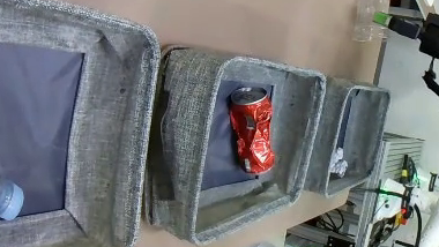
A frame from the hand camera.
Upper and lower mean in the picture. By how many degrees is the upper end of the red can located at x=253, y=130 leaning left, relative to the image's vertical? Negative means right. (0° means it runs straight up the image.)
10
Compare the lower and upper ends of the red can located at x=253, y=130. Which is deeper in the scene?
the lower end
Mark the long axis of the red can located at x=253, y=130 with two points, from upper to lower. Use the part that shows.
x=246, y=87 and x=260, y=173
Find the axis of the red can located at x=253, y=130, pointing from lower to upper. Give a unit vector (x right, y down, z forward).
x=-0.19, y=-0.87, z=-0.46
